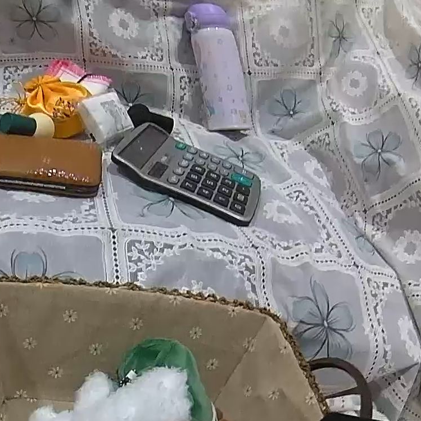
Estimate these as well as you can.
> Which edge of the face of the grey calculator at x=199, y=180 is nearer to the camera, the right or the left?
left
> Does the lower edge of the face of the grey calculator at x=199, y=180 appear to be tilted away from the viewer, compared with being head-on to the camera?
no
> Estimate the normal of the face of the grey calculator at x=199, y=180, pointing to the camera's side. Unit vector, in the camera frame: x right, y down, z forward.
[0.34, -0.79, -0.51]
